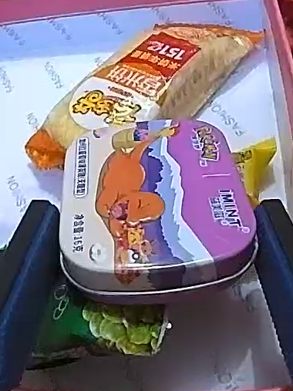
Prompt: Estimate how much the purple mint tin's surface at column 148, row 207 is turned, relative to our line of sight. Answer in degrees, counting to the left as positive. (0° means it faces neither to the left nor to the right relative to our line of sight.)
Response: 6

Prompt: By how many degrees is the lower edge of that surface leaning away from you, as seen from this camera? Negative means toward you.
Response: -38

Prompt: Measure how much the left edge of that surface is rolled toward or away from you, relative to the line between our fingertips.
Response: 4° away from me

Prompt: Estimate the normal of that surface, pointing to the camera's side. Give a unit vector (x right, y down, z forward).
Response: x=-0.08, y=-0.63, z=-0.77

